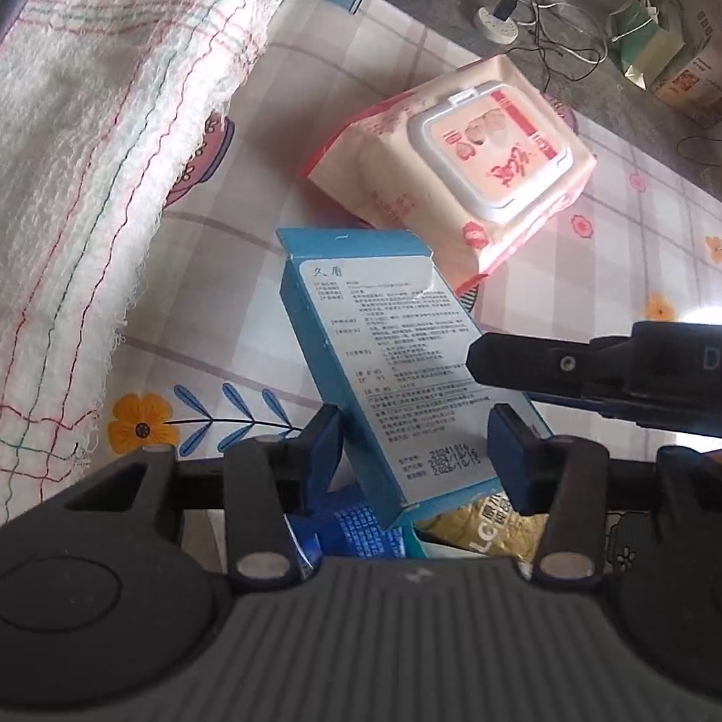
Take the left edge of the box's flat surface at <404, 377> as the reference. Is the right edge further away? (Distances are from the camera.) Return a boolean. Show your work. Normal (right, down, forward): (0.22, -0.61, -0.76)
Result: true
